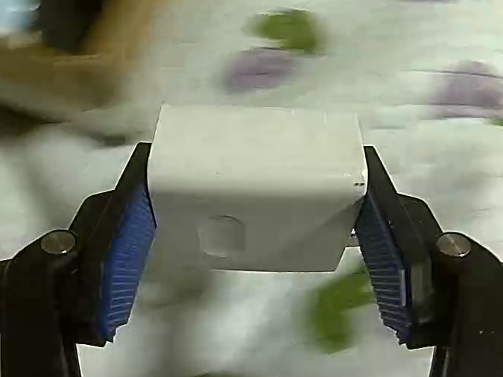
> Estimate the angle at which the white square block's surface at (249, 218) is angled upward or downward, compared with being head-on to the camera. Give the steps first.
Normal (right, down, forward): (-0.02, 0.75, -0.66)
Result: down by 53°
